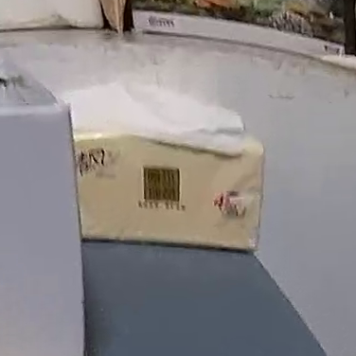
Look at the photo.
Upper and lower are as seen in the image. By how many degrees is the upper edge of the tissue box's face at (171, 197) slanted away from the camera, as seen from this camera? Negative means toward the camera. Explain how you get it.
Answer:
Normal (right, down, forward): (0.15, 0.31, -0.94)
Result: -20
